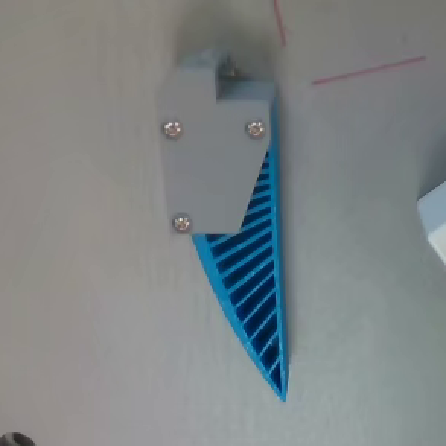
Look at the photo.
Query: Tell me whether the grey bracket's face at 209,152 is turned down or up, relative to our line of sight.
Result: Down.
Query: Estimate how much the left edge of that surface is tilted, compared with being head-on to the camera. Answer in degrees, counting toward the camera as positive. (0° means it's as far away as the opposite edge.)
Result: -6
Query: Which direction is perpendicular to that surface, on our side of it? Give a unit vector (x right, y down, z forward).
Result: x=-0.09, y=0.30, z=-0.95
